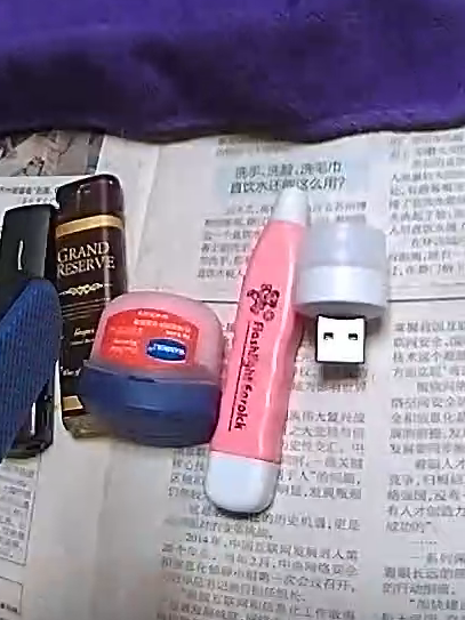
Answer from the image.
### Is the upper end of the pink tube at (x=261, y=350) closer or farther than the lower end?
farther

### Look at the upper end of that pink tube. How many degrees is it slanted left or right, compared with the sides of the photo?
9° right

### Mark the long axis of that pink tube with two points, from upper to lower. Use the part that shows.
(x=288, y=187) and (x=235, y=513)

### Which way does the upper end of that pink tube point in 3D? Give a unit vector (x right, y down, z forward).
[0.18, -0.95, 0.24]

